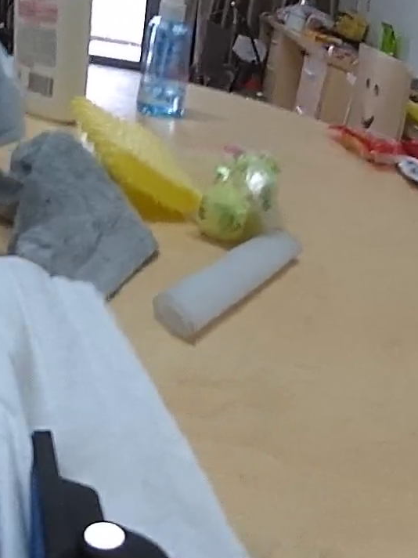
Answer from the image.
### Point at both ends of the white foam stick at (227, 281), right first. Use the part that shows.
(292, 234) and (161, 326)

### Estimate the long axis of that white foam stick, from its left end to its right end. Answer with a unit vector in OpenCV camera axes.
[0.58, -0.37, 0.73]

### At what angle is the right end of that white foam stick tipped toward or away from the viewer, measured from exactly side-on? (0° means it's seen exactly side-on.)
50 deg away.

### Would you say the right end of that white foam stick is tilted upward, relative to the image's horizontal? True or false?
True.

